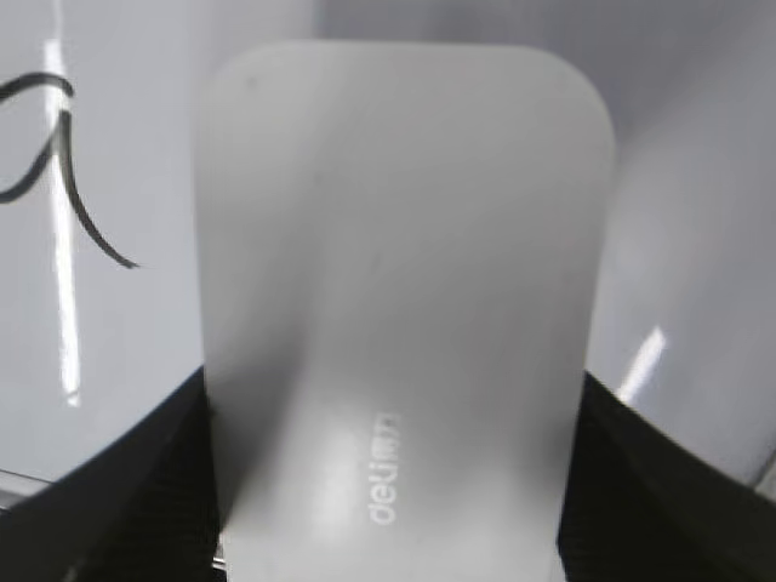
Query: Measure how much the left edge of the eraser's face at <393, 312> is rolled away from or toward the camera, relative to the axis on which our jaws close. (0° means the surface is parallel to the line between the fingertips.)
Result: 4° away
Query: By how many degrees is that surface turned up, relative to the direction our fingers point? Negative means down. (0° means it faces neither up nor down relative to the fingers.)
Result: 7
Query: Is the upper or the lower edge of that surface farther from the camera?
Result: lower
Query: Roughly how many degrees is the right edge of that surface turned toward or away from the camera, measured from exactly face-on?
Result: 3° toward
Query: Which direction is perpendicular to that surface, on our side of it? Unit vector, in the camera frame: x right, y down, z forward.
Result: x=-0.05, y=0.33, z=-0.94
